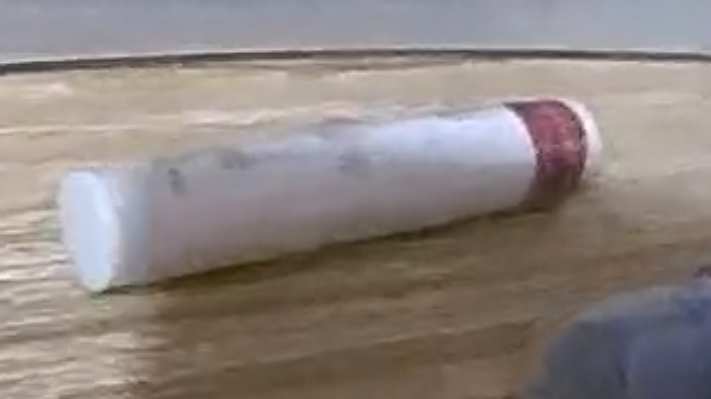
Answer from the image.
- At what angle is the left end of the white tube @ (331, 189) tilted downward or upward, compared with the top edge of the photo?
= Down by 10 degrees
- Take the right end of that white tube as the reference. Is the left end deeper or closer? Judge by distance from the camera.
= Closer
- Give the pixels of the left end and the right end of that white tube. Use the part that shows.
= (63, 239) and (598, 142)
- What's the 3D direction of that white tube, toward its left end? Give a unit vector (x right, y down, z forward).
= [-0.81, 0.16, -0.57]
